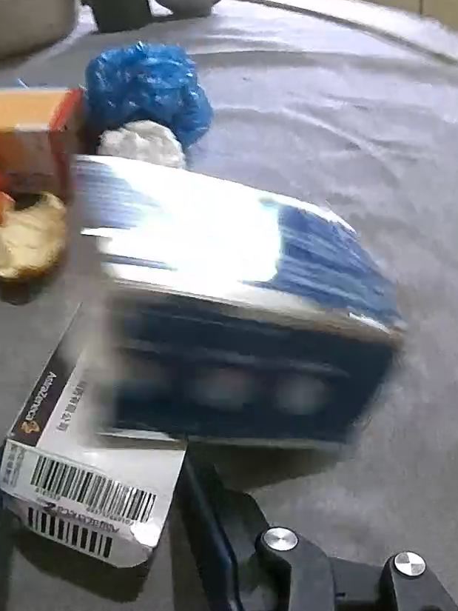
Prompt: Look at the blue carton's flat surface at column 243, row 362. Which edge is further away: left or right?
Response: right

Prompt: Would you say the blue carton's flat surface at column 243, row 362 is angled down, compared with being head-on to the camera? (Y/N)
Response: Y

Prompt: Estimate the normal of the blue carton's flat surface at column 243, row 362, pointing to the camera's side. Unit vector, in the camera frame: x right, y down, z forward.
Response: [0.21, 0.53, -0.82]

